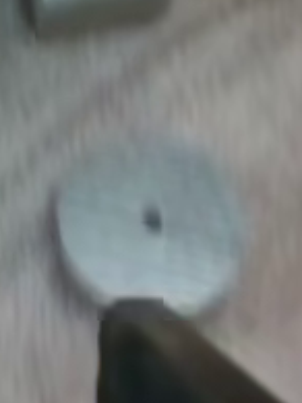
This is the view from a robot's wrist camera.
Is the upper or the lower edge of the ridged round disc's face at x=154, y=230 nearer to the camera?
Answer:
The lower edge
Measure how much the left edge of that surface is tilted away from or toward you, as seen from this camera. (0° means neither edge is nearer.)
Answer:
Toward me by 4°
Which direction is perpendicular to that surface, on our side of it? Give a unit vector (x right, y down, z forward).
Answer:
[0.06, -0.28, -0.96]
